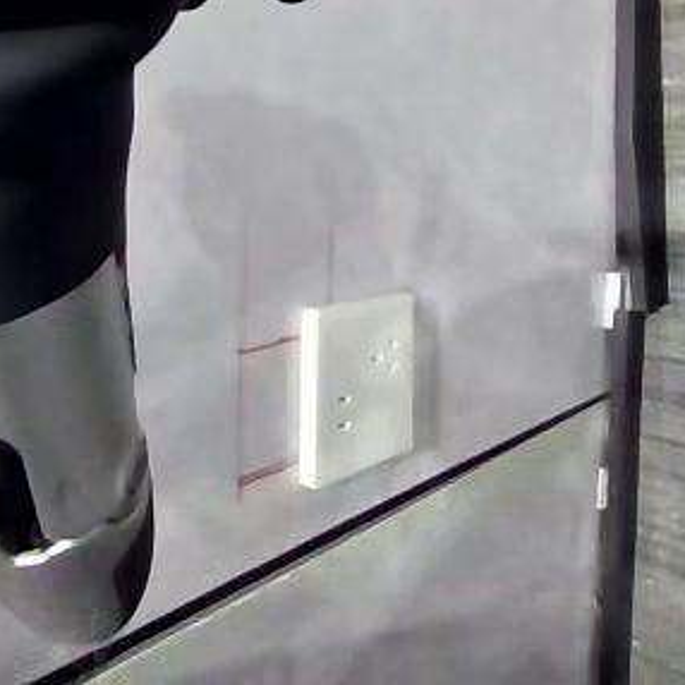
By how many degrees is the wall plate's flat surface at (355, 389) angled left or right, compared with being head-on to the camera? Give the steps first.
Normal (right, down, forward): [0.79, 0.16, -0.60]
Result: 54 degrees right.
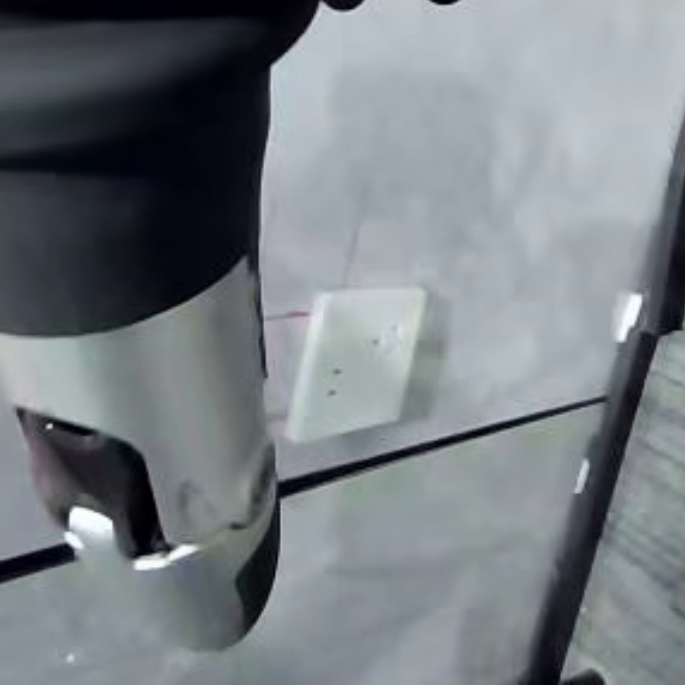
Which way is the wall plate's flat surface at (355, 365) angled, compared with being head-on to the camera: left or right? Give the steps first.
Normal (right, down, forward): [0.65, 0.38, -0.66]
Result: Right.
